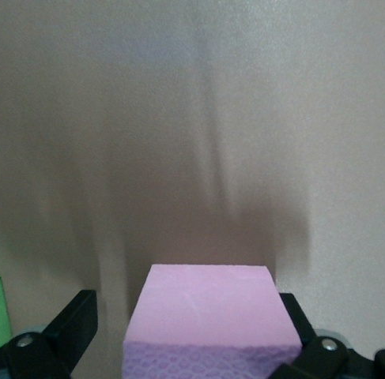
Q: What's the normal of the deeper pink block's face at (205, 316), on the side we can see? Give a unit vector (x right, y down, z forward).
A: (0.02, -0.98, -0.20)
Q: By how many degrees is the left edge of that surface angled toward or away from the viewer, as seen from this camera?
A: 2° toward.
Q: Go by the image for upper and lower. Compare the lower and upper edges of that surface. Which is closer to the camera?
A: Lower.
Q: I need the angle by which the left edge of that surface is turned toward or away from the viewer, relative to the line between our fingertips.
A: 3° toward.
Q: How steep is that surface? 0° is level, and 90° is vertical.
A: 86°.
